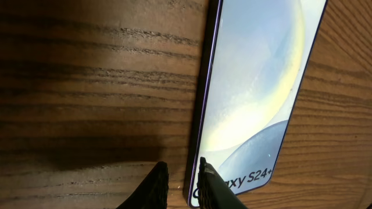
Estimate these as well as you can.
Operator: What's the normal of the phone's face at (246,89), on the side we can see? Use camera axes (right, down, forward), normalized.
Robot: (0.41, 0.33, -0.85)
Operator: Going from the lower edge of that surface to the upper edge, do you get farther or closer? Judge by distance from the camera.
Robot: closer
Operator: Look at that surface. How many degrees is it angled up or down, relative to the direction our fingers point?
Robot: 5° up
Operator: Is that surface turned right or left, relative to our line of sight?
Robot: right
